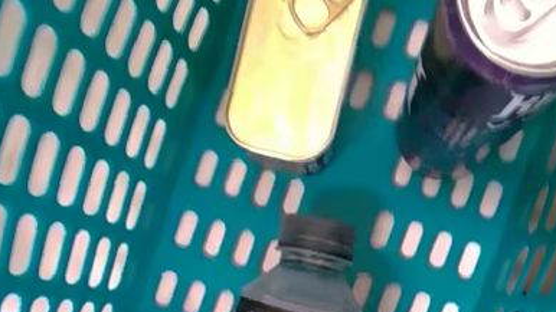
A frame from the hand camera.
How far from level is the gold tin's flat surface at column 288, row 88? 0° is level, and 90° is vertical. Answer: 2 deg
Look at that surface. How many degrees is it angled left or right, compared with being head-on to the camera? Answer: Left by 3 deg
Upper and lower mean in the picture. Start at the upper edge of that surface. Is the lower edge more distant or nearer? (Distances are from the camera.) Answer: Nearer
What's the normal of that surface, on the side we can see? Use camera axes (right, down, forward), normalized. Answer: x=-0.07, y=-0.25, z=-0.97
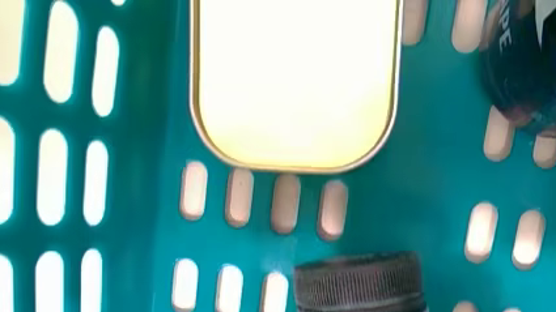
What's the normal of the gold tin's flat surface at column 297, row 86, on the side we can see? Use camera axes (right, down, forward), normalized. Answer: x=-0.12, y=-0.11, z=-0.99
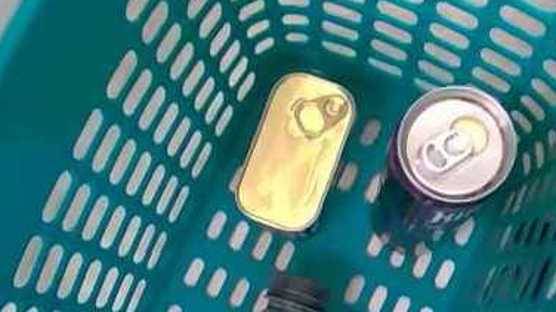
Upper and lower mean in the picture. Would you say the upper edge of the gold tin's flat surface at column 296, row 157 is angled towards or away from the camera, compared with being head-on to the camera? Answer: Away
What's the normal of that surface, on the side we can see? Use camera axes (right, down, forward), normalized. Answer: x=-0.07, y=-0.31, z=-0.95
